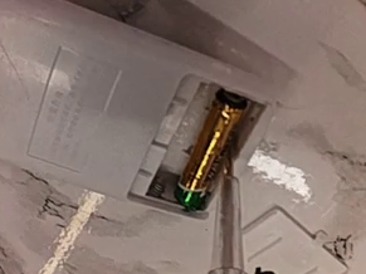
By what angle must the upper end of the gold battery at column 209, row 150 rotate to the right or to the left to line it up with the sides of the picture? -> turn it left by 24 degrees
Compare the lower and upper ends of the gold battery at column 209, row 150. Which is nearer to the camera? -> upper
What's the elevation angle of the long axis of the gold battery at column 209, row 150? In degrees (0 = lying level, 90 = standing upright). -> 4 degrees
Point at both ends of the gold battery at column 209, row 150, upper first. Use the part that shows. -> column 234, row 94 and column 183, row 206
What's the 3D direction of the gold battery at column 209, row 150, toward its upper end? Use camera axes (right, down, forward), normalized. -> x=0.36, y=-0.84, z=-0.40
